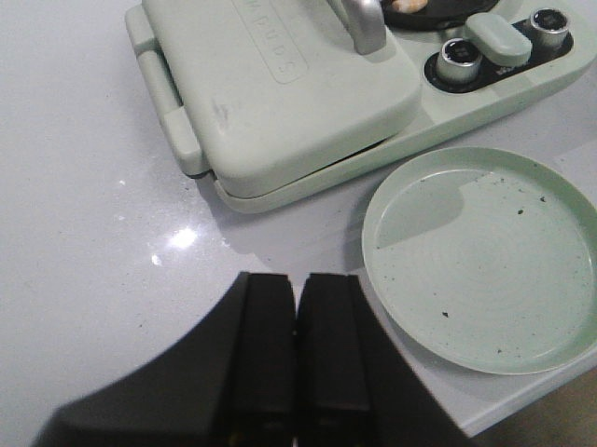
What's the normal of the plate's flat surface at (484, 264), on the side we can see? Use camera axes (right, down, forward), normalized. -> (-0.08, -0.45, -0.89)
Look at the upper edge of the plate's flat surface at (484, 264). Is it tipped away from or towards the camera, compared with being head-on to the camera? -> away
